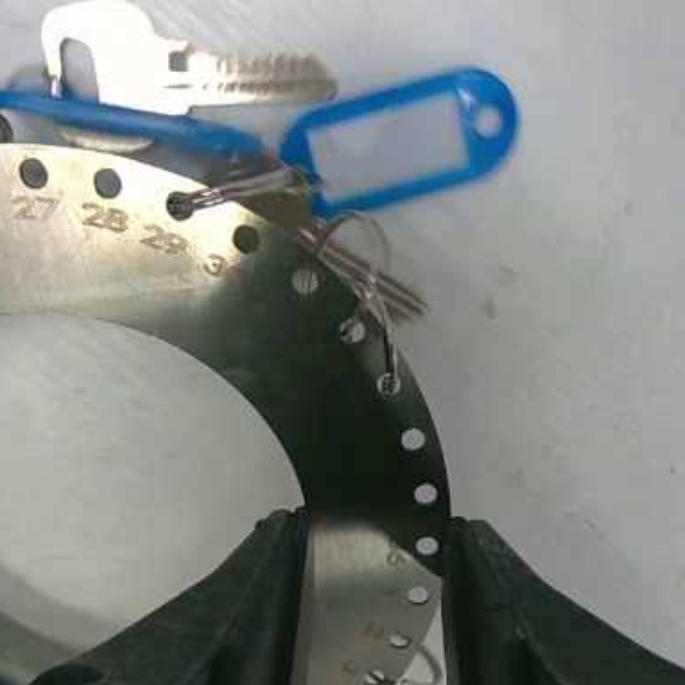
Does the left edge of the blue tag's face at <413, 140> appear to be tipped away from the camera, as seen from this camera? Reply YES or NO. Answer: NO
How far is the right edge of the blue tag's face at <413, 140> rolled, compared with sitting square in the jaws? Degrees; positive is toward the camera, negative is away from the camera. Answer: -7
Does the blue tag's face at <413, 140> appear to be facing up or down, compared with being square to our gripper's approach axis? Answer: Up.
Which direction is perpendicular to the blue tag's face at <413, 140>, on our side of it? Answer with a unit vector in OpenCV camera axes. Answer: x=0.07, y=0.28, z=-0.96
